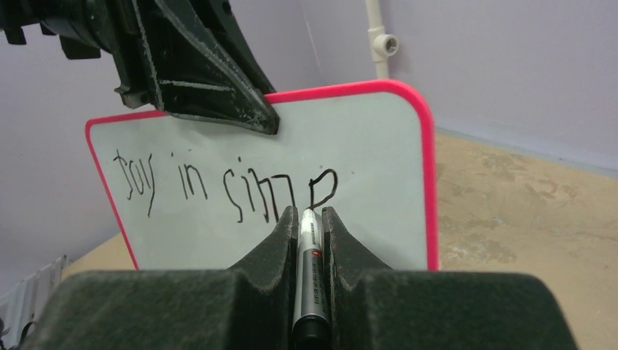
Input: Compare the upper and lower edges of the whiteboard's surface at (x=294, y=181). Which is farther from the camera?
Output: Lower
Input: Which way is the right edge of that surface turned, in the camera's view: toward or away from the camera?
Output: Toward
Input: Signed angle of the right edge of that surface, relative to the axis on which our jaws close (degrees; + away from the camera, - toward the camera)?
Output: -30
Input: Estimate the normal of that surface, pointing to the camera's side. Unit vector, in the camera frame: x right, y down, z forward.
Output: x=-0.52, y=0.32, z=-0.79
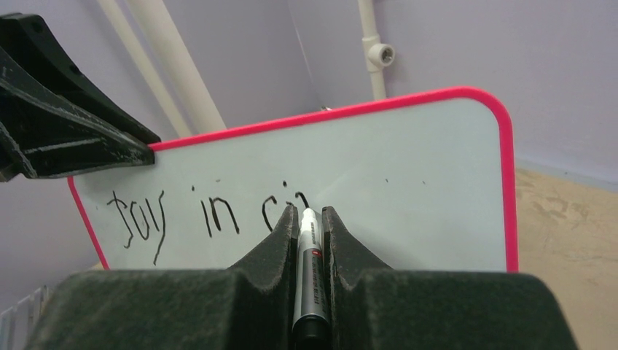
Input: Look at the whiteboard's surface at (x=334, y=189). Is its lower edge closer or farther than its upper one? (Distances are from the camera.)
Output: Farther
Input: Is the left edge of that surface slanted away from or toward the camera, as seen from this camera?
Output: Away
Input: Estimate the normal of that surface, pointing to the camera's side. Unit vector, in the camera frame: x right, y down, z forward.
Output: x=-0.35, y=0.28, z=-0.89
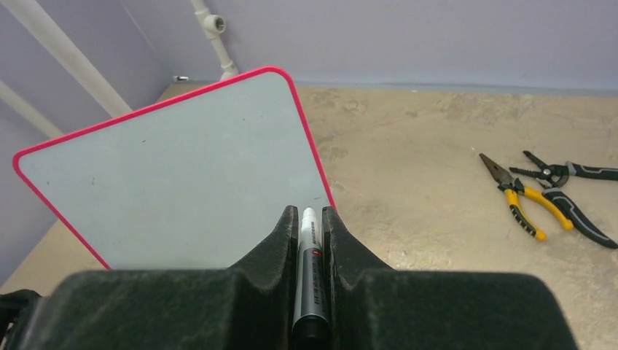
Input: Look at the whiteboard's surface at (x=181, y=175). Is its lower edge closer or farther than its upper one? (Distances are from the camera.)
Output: Farther
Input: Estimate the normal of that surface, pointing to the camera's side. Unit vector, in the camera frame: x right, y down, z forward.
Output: x=0.06, y=0.50, z=-0.86
